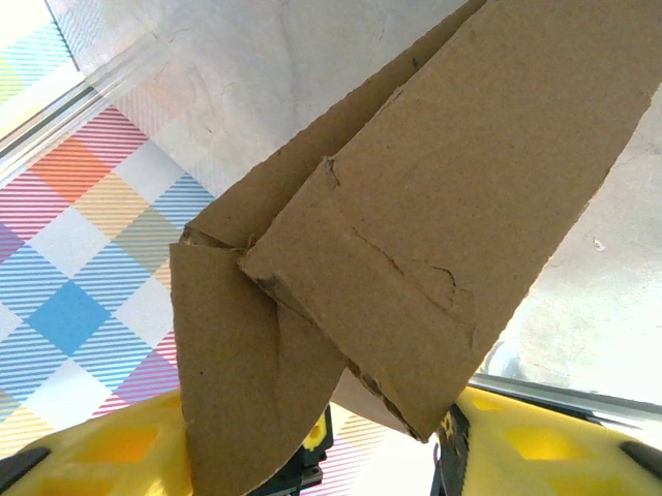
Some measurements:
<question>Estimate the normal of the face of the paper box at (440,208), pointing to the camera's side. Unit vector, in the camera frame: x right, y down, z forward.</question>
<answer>x=0.15, y=-0.09, z=-0.98</answer>
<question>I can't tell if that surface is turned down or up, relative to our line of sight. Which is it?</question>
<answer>Up.</answer>
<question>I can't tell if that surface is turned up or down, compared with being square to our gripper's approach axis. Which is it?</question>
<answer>Up.</answer>
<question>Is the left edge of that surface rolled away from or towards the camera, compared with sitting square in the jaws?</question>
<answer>Towards.</answer>
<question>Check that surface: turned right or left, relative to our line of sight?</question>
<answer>Right.</answer>
